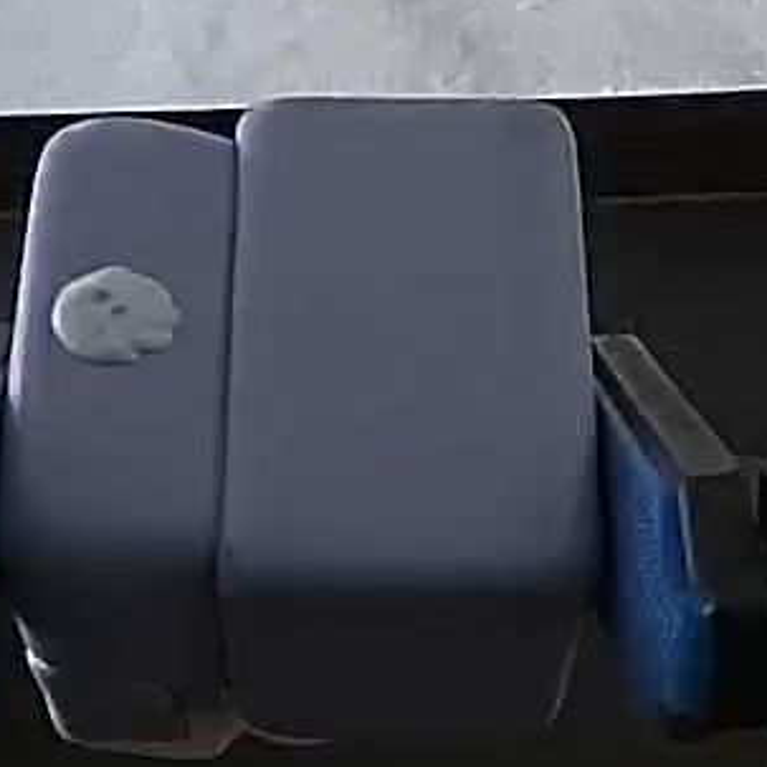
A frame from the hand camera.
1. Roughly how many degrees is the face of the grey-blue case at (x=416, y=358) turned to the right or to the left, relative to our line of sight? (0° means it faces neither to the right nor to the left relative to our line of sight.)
Right by 1°.
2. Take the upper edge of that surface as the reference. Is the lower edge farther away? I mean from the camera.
No.
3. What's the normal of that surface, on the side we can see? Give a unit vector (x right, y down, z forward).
[0.01, -0.49, -0.87]
